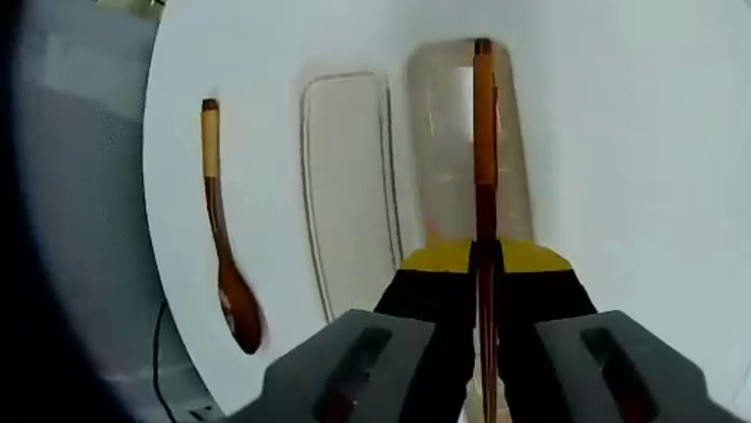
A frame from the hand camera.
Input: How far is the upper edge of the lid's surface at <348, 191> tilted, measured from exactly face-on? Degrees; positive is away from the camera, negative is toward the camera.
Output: -6
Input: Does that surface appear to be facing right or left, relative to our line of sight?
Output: left
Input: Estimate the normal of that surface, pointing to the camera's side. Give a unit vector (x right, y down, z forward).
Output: x=-0.33, y=0.16, z=-0.93
